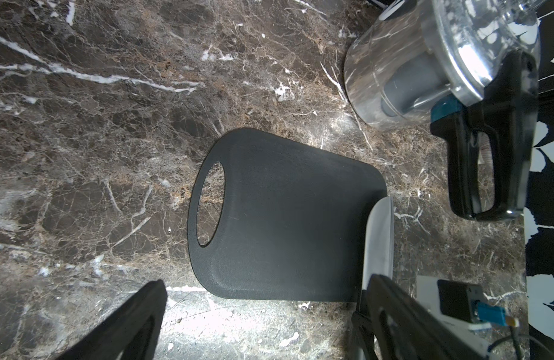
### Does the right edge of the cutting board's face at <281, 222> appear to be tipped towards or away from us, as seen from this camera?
away

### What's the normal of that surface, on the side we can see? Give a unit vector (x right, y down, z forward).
[0.40, -0.10, -0.91]

